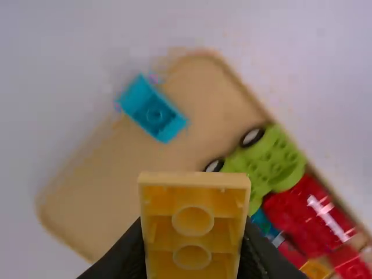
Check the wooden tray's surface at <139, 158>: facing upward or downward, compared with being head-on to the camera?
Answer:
down
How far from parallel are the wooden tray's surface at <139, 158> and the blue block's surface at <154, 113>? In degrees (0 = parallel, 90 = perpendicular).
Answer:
9°
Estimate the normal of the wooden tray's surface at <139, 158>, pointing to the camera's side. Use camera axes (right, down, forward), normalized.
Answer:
[-0.06, 0.32, -0.95]
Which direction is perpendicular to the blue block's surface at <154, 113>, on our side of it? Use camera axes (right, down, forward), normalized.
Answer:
[0.06, 0.42, -0.91]
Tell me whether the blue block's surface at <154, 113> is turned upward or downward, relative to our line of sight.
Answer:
down
